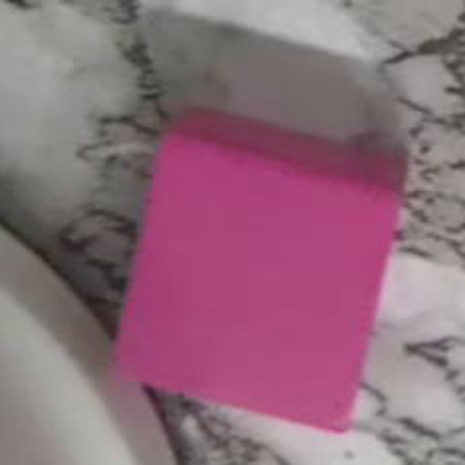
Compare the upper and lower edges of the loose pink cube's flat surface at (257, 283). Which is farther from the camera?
lower
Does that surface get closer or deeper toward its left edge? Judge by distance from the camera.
deeper
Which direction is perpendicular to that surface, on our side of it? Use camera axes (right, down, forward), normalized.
(-0.19, 0.30, -0.93)
